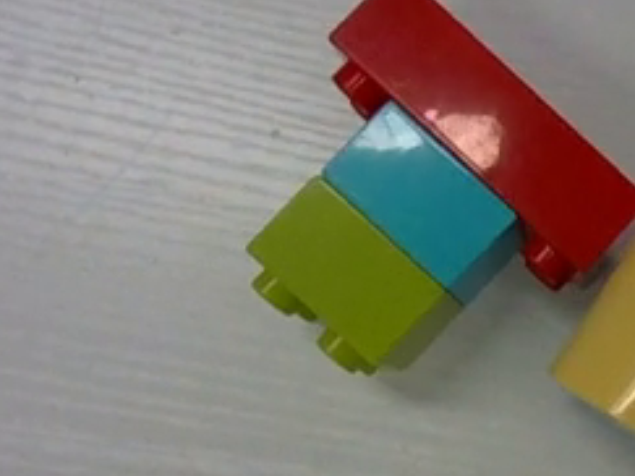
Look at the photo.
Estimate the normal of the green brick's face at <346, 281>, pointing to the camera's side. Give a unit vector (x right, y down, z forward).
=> (-0.24, -0.13, -0.96)
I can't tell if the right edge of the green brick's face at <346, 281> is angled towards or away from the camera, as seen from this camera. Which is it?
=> towards the camera
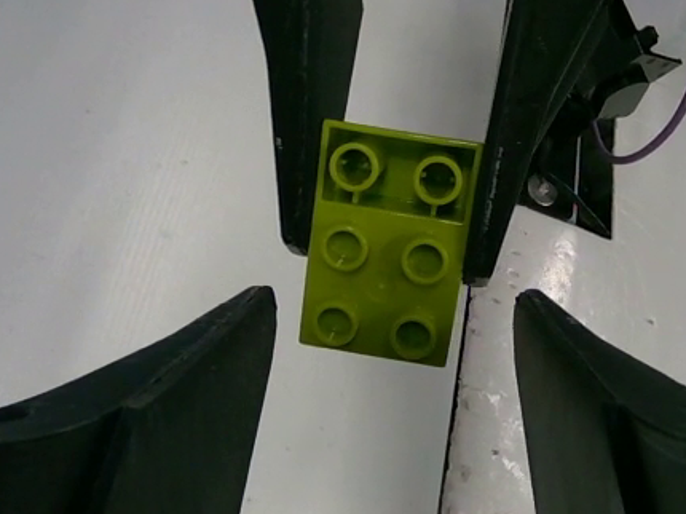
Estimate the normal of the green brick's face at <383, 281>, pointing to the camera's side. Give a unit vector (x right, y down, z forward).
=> (-0.18, 0.29, -0.94)
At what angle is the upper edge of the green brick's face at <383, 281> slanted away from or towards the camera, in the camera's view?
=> towards the camera by 19°
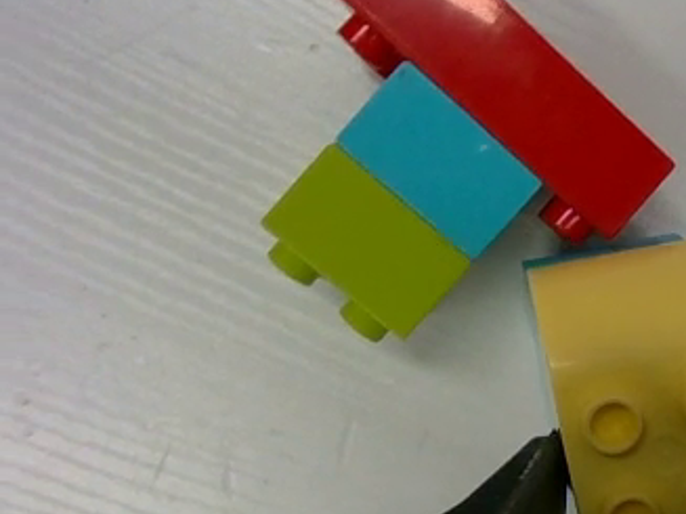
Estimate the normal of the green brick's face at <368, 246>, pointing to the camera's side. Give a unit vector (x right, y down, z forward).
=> (-0.17, 0.06, -0.98)
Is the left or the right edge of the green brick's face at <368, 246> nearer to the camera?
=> the right edge
